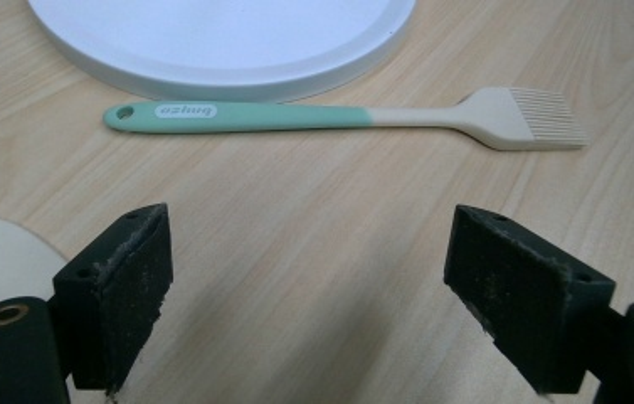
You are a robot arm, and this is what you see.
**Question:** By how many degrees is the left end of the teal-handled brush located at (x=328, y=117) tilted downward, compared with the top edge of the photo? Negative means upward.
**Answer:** 0

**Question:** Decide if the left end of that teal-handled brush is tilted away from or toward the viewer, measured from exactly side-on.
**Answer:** Toward the viewer.

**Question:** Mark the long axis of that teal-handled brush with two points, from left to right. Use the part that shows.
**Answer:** (x=104, y=119) and (x=592, y=116)

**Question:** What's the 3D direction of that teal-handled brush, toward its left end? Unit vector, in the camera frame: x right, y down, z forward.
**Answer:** (-0.98, 0.02, -0.19)

